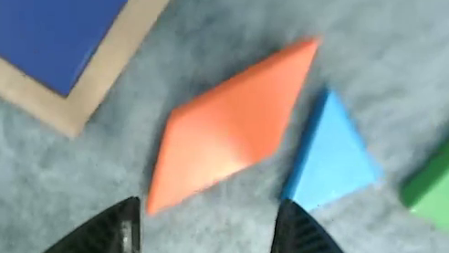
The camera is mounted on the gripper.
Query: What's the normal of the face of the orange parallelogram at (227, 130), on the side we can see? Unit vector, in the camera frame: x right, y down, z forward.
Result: x=0.09, y=0.42, z=-0.90
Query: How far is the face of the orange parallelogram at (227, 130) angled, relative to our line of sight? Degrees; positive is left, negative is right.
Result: -6
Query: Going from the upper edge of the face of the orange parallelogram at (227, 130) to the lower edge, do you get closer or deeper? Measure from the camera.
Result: deeper
